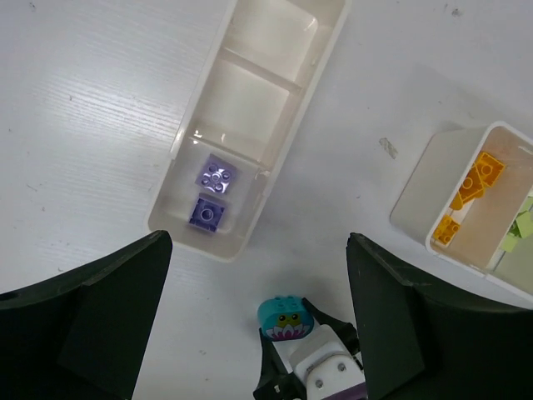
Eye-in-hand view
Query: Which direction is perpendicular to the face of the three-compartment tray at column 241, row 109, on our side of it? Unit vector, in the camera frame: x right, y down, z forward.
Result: x=0.17, y=0.22, z=-0.96
